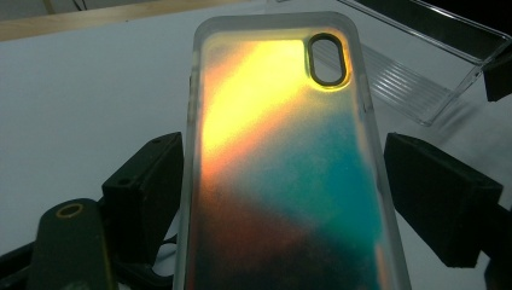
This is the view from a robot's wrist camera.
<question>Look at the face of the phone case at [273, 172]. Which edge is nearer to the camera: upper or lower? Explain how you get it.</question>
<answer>Normal (right, down, forward): (-0.02, -0.35, -0.94)
Result: Lower</answer>
